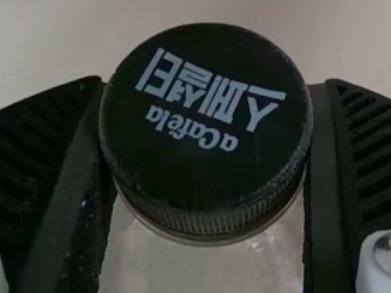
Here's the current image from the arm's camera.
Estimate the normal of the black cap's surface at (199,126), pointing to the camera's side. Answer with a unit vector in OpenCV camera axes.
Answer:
x=-0.07, y=-0.40, z=-0.92
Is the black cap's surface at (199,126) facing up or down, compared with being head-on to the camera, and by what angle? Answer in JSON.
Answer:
{"direction": "up", "degrees": 25}
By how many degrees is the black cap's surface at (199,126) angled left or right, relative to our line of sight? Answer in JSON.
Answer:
{"direction": "left", "degrees": 4}
